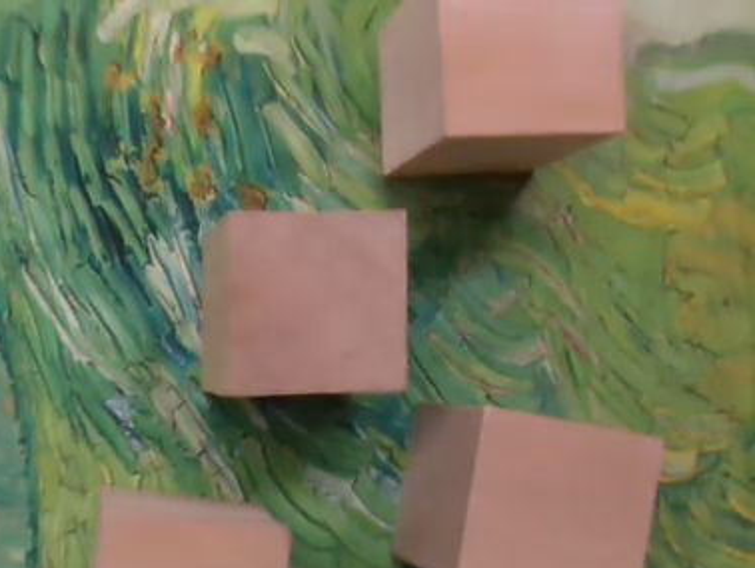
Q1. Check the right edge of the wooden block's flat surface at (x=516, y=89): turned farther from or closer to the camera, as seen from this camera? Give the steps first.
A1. Normal (right, down, forward): x=0.32, y=-0.10, z=-0.94
Result: farther from the camera

